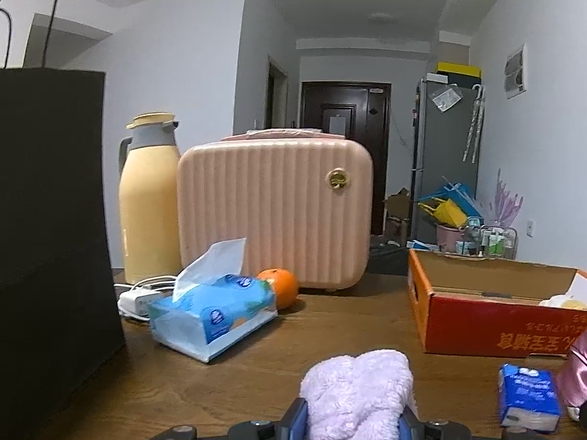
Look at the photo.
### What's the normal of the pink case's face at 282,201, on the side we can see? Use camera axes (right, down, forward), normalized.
(-0.17, 0.14, -0.97)

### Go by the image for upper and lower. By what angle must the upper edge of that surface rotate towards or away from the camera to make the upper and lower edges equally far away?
Turn it 5 degrees away from the camera

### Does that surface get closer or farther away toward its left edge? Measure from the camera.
Farther away

